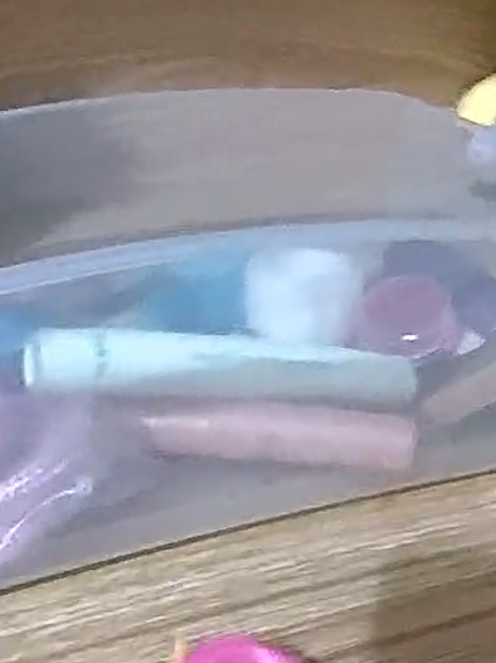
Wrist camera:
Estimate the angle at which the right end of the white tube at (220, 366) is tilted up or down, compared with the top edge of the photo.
4° down
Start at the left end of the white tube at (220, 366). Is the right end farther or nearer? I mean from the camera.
farther
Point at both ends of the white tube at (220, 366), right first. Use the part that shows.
(417, 385) and (22, 360)
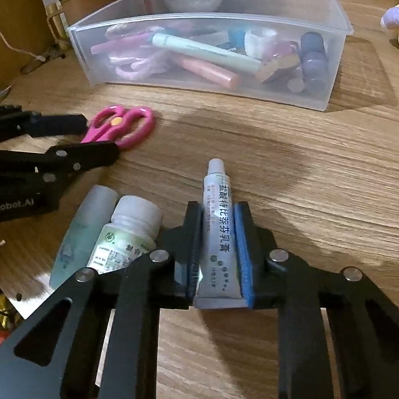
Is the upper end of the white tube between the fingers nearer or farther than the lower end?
farther
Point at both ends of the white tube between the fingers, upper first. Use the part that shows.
(216, 158) and (219, 308)
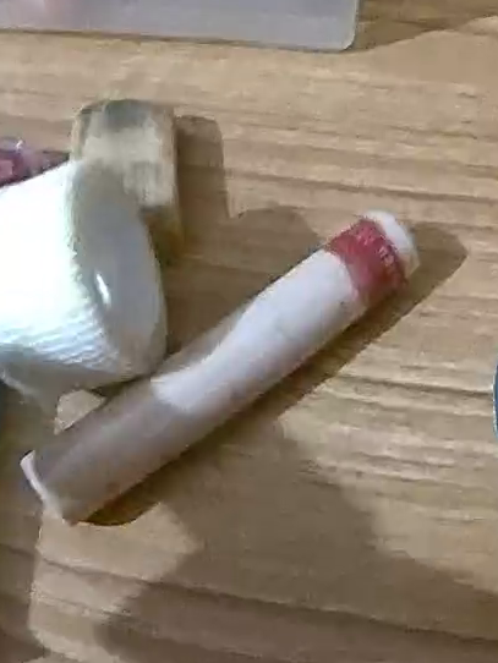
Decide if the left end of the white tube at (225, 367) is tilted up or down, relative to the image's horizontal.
down
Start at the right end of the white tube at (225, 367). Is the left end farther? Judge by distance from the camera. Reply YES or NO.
NO
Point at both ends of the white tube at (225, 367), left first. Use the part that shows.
(41, 498) and (404, 227)
